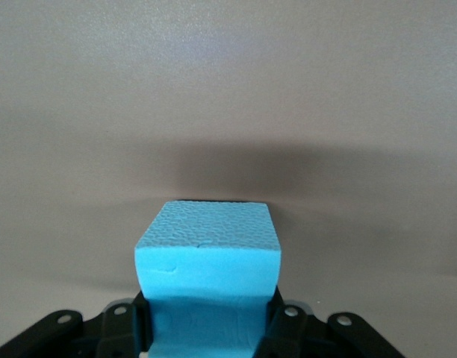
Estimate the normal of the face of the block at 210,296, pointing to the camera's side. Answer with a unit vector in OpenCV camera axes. x=-0.03, y=0.20, z=-0.98
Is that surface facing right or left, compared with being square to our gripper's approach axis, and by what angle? Left by 1 degree
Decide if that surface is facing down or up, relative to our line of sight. Down
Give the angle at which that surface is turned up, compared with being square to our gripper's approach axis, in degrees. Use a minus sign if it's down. -5
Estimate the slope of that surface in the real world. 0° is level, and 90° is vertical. 5 degrees
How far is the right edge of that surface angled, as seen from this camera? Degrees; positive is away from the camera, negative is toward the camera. -6
